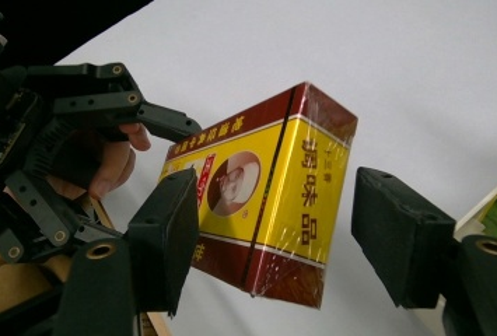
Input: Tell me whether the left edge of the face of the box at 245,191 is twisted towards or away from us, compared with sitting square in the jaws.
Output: Away
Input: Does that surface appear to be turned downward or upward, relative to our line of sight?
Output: Up
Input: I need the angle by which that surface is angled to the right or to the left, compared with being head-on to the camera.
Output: 53 deg left
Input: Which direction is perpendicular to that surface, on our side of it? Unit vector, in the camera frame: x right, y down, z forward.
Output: (-0.76, -0.32, -0.56)
